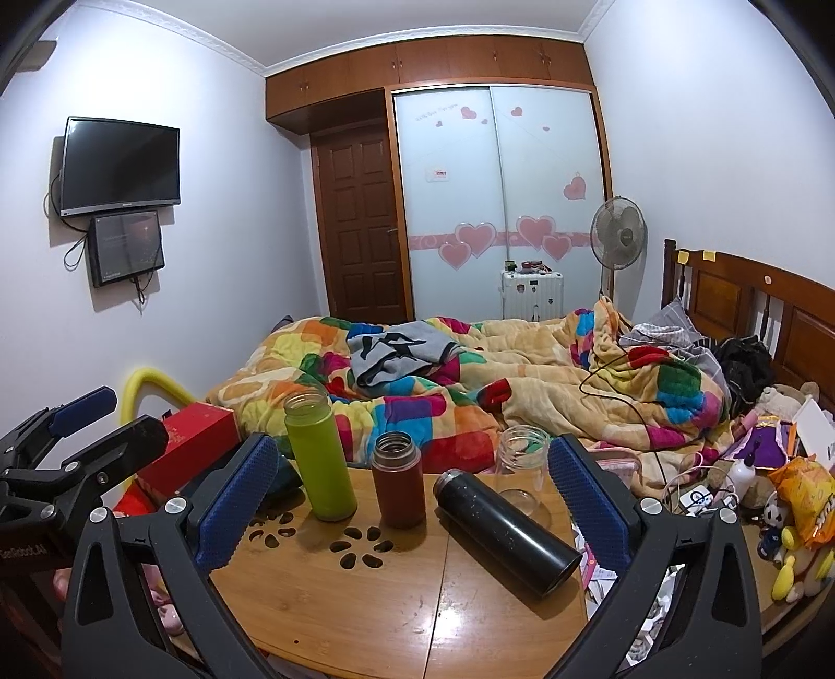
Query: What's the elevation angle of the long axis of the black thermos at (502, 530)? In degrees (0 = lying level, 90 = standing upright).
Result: 1 degree
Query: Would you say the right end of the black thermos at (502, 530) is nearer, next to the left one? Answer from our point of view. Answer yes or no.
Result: Yes
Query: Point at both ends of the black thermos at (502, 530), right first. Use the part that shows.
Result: (564, 581) and (441, 474)
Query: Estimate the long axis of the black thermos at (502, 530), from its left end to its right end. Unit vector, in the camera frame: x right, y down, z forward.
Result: x=0.51, y=0.23, z=-0.83
